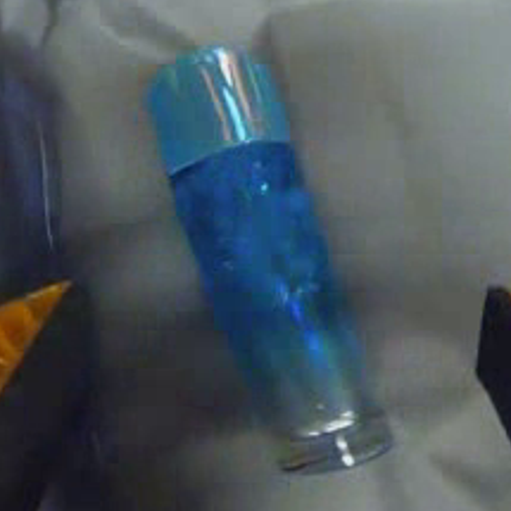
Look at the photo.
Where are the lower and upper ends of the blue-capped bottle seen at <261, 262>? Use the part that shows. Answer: <341, 468> and <190, 52>
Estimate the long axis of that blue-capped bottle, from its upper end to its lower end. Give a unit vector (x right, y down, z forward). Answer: (0.29, 0.95, 0.06)
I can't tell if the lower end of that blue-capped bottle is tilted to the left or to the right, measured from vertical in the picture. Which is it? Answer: Right
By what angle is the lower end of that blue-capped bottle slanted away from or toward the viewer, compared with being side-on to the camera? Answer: 5 degrees away
